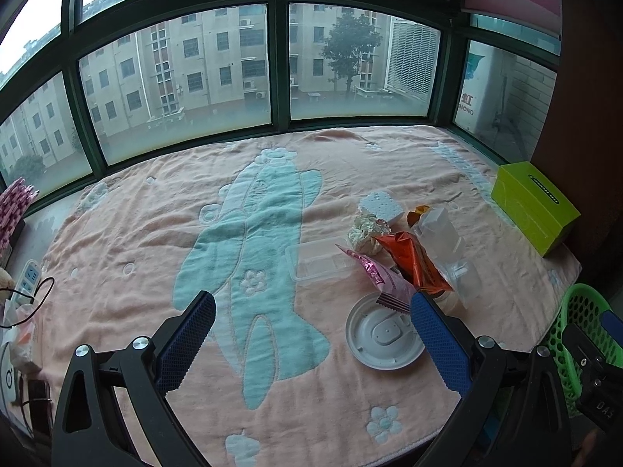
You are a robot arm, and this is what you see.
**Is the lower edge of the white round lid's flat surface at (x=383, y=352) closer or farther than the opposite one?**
closer

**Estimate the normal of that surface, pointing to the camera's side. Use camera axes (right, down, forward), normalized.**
x=-0.12, y=-0.67, z=-0.73

